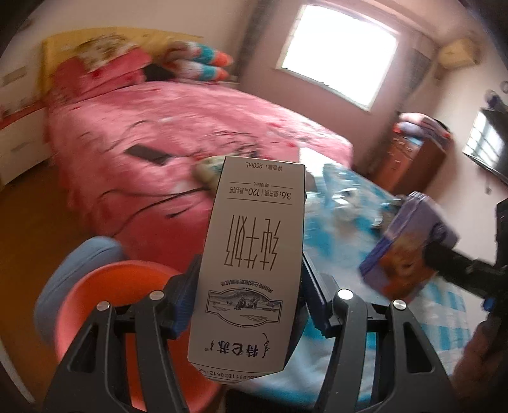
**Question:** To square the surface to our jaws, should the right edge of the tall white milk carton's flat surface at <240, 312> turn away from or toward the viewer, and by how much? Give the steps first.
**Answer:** Normal (right, down, forward): (0.00, -0.34, -0.94)
Line between the fingertips: (1.00, 0.01, 0.03)
Result: turn it 2 degrees away from the viewer

